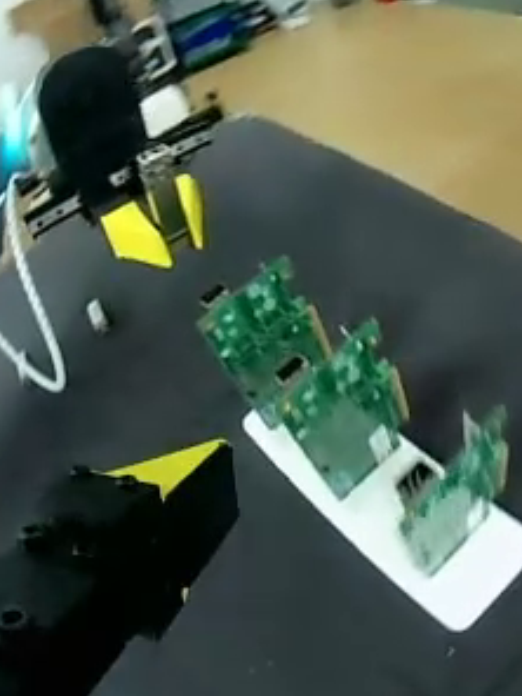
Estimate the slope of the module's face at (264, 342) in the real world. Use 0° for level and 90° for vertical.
88°
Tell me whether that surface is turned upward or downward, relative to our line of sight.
down
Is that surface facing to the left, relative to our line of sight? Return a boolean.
false
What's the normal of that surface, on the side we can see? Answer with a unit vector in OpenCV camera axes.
[0.53, 0.49, -0.69]
